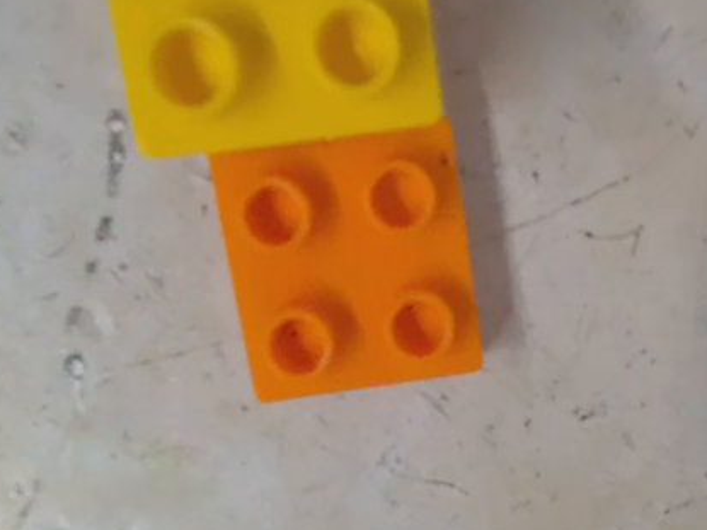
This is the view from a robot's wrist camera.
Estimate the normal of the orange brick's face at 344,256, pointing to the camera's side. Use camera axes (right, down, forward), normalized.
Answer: [-0.04, 0.24, -0.97]
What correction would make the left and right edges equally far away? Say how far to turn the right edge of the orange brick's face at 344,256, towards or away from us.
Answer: turn it 2° away from us
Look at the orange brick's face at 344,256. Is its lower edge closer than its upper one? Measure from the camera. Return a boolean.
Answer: false
